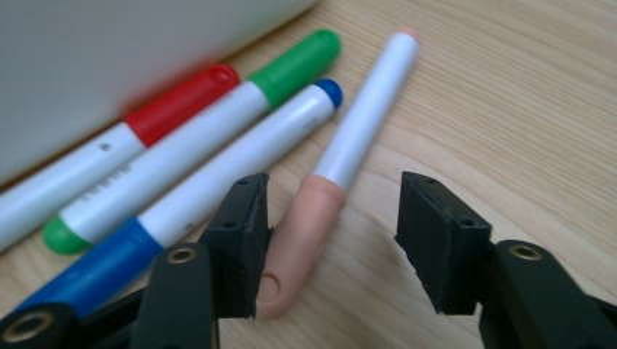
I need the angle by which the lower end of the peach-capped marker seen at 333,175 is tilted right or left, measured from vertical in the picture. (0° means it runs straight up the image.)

left by 28 degrees

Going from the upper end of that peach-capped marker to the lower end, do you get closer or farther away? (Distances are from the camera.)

closer

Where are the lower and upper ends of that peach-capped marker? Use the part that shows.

258,317 and 411,29

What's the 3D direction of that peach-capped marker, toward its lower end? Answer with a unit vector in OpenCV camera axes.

[-0.46, 0.80, -0.38]

